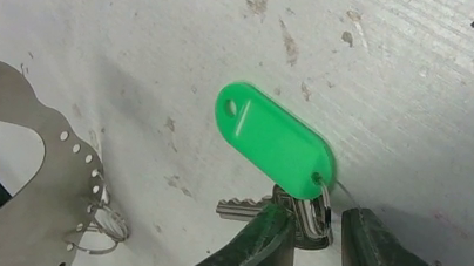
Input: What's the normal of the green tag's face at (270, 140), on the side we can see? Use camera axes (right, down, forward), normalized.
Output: (-0.72, 0.16, -0.68)
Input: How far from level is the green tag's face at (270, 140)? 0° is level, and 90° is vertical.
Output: 8 degrees
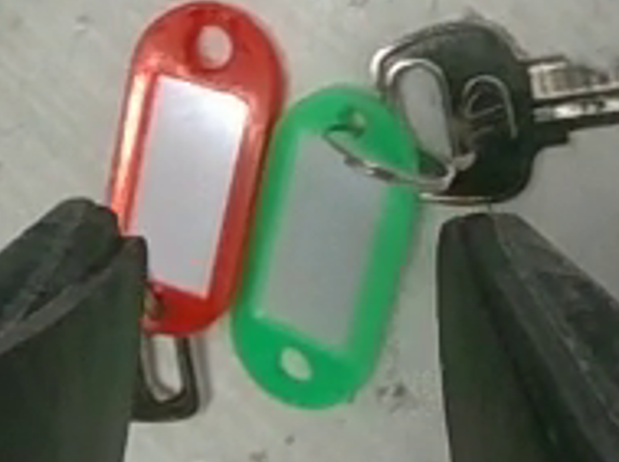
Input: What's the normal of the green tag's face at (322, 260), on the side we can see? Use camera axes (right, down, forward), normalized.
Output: (-0.31, 0.34, -0.89)
